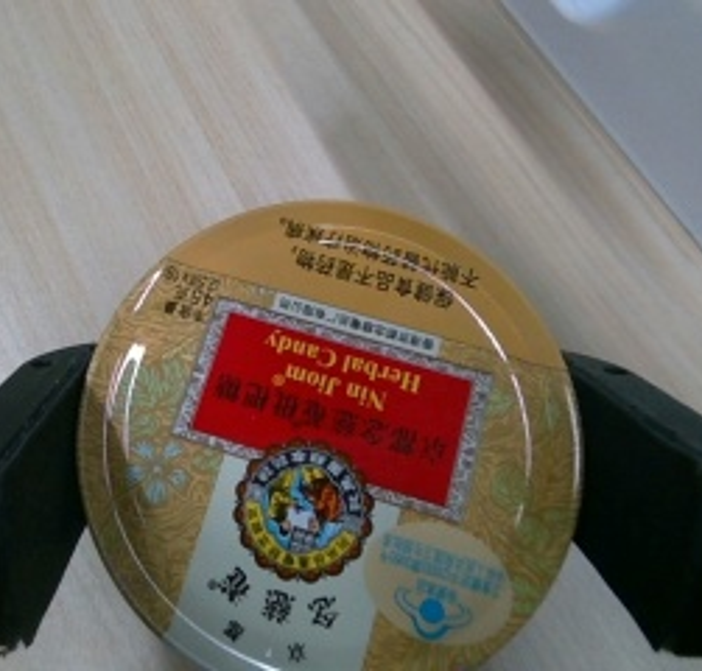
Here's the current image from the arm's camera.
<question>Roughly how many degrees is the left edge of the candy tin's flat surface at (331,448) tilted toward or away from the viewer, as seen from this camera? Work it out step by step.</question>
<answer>Normal (right, down, forward): [0.13, -0.19, -0.97]
Result: 6° toward the viewer.</answer>
